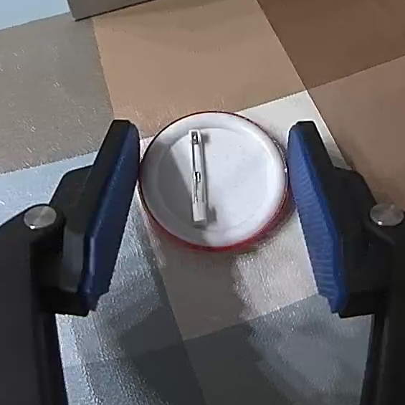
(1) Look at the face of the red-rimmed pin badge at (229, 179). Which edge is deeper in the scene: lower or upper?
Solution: The upper edge
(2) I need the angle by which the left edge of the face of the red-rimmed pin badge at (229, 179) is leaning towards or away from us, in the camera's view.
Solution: 4 degrees towards us
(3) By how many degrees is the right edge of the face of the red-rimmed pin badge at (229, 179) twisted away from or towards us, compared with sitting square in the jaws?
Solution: 1 degree away from us
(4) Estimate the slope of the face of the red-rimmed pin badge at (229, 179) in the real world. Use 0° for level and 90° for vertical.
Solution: 5 degrees
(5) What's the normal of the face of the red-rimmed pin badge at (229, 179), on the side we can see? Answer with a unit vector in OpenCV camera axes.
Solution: [0.00, -0.22, -0.98]
